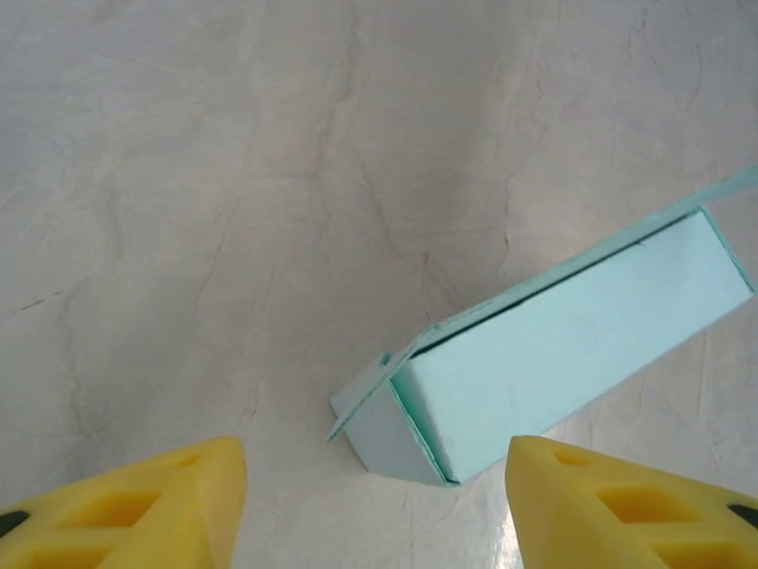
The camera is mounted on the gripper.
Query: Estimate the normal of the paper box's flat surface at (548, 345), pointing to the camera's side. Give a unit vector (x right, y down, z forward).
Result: (0.29, -0.24, -0.93)
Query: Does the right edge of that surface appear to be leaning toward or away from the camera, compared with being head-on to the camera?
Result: Away.
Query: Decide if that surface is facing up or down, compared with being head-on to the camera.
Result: Up.
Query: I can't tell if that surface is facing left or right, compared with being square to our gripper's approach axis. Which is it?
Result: Right.
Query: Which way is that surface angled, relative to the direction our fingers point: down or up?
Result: Up.
